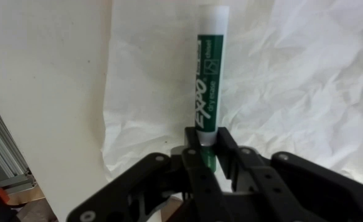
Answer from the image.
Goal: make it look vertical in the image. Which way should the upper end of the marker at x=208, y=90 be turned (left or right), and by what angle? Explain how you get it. Ends: upper x=212, y=4; lower x=204, y=170
Result: turn it left by 3°
